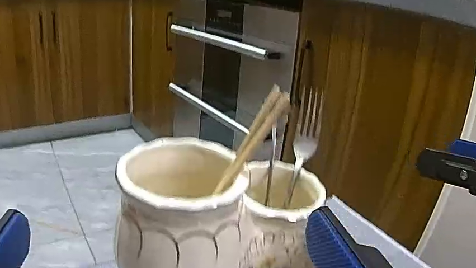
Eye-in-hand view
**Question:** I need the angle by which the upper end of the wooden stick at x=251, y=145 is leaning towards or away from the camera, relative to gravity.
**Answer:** 7 degrees away from the camera

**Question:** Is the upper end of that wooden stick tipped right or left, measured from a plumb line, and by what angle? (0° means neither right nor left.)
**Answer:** 27 degrees right

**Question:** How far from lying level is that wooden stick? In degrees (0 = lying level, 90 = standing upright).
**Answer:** 62 degrees

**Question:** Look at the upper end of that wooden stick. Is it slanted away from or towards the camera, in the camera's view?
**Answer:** towards the camera

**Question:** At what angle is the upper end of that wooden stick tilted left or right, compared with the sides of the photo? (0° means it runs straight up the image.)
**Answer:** 36 degrees right

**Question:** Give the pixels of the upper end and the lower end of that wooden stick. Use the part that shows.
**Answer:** x=288, y=94 and x=213, y=195

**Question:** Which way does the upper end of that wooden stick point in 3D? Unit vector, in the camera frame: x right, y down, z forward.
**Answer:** [0.56, -0.78, -0.27]

